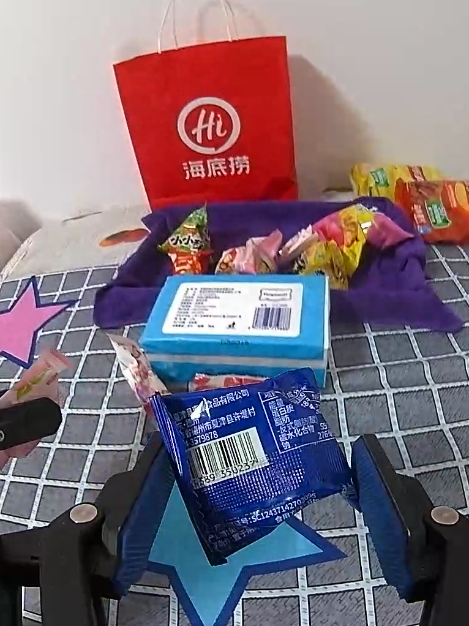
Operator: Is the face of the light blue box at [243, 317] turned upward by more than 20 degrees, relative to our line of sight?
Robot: Yes.
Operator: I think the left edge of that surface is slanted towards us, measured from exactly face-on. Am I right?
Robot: No.
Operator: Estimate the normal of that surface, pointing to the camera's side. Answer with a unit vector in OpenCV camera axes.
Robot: x=-0.14, y=-0.71, z=-0.69
